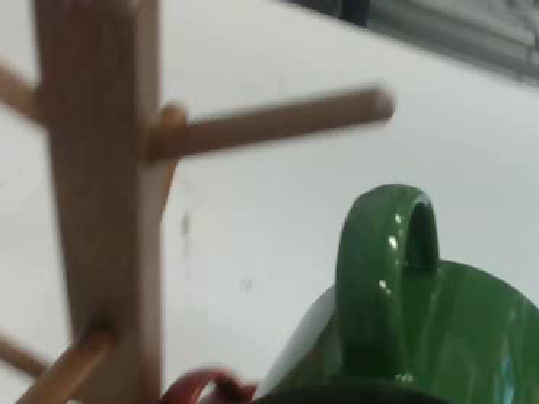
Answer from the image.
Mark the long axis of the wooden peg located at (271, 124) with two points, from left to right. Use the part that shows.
(145, 148) and (393, 100)
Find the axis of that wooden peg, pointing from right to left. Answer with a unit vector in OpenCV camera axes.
x=-0.90, y=0.17, z=0.40
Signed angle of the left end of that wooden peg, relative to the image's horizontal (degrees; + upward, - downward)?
-11
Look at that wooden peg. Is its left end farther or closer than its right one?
farther
